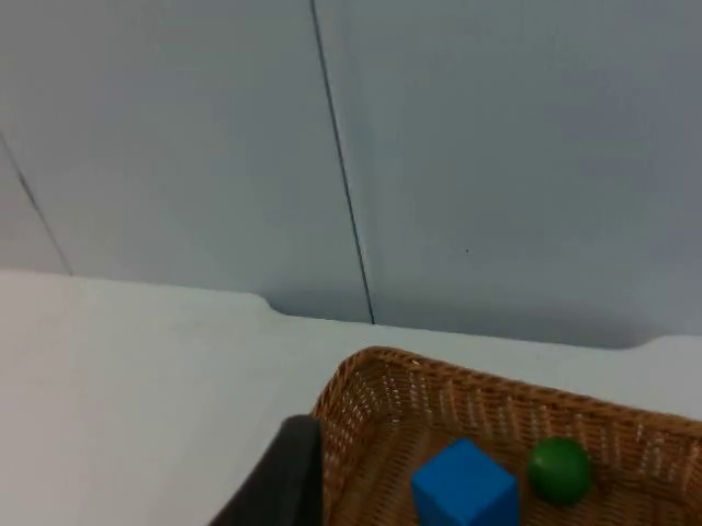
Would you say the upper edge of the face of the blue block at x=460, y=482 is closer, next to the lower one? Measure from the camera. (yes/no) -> No
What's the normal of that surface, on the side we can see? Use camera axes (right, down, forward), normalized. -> [-0.16, -0.82, -0.55]
